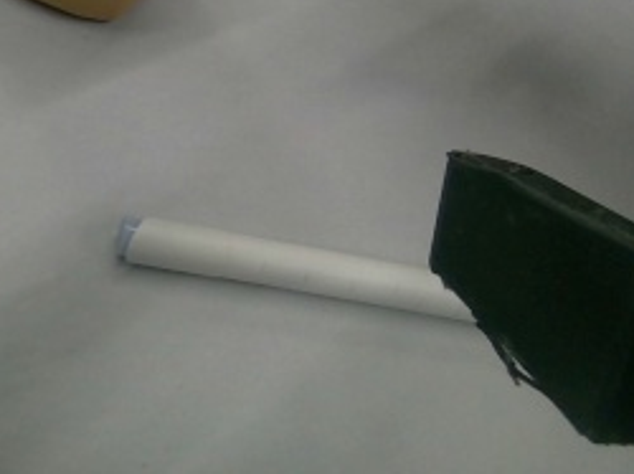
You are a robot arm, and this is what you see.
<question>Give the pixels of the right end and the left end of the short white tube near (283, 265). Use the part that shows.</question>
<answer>(474, 300) and (118, 235)</answer>
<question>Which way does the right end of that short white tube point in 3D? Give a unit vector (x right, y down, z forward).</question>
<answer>[0.86, 0.16, 0.49]</answer>
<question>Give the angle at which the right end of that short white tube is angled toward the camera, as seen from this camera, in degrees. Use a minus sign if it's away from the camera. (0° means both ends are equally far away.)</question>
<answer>-29</answer>
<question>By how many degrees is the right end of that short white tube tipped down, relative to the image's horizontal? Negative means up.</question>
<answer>10</answer>
